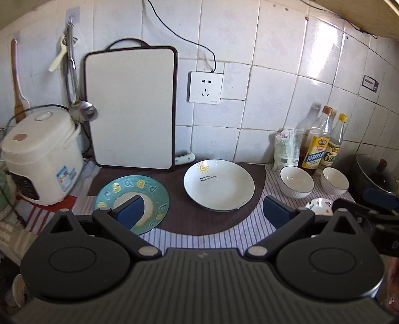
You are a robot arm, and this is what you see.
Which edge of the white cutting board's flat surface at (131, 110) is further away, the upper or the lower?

The lower edge

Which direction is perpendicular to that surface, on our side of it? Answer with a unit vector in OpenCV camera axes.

(0.03, 0.50, -0.87)

